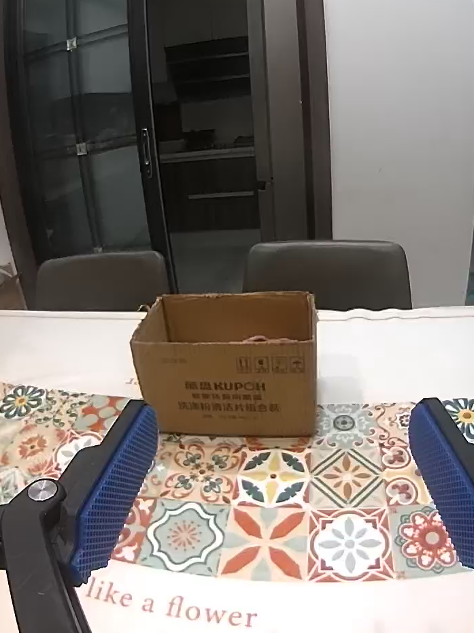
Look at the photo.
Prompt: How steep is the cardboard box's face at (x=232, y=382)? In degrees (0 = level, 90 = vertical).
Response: 89 degrees

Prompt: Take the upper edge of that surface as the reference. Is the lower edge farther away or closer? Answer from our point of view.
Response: farther away

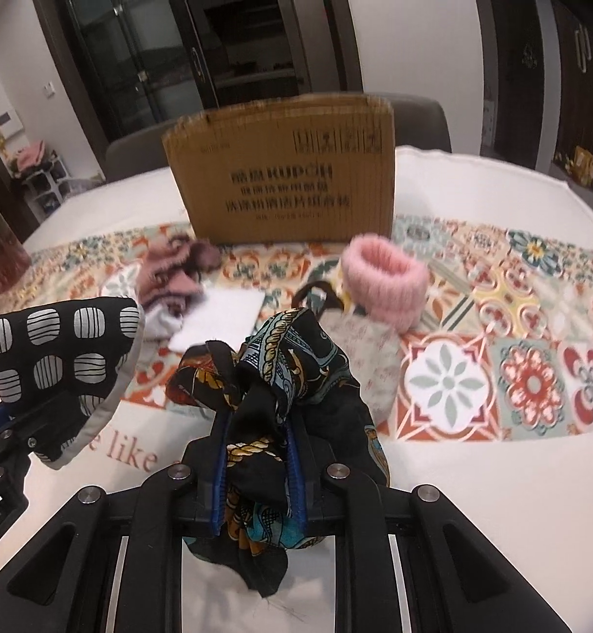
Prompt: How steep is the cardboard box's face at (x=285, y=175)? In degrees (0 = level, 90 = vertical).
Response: 89 degrees

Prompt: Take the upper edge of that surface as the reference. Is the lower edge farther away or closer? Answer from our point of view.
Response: farther away

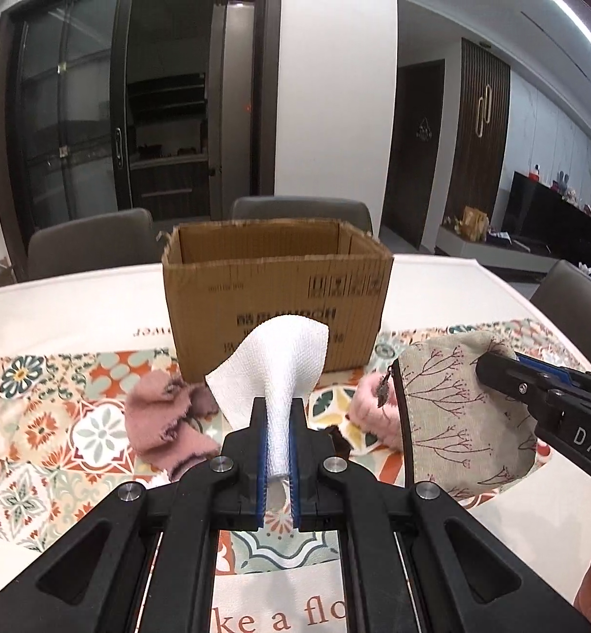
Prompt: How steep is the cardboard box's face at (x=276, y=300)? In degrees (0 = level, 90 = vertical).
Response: 88 degrees

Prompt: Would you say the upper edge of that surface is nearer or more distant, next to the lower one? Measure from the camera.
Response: nearer

